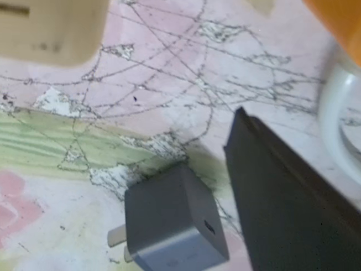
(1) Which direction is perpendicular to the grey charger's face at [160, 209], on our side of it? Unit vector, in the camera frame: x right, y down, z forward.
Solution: x=-0.44, y=-0.35, z=-0.83
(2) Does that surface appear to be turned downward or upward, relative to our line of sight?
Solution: up
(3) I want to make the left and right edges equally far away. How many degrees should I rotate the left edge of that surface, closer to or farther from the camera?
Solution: turn it closer to the camera by 29°
